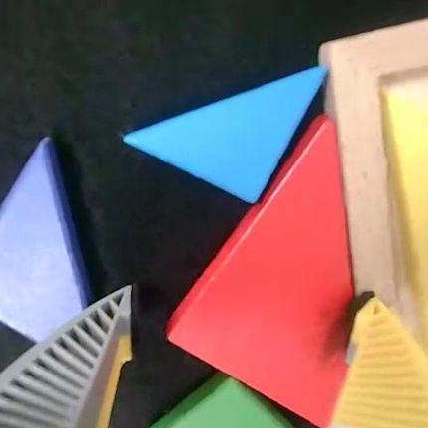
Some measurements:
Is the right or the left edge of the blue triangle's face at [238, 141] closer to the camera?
Left
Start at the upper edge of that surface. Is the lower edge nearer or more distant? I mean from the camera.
More distant
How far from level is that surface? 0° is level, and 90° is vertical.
3 deg
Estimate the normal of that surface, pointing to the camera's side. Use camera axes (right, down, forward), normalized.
(0.10, 0.35, -0.93)
